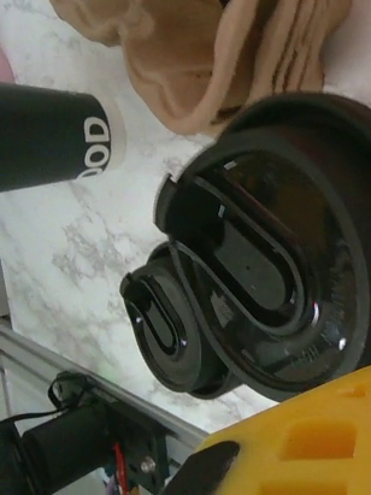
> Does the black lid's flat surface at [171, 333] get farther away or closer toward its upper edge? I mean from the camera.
closer
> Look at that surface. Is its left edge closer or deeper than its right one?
deeper
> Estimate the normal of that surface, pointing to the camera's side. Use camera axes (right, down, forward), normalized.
[-0.84, 0.23, -0.49]
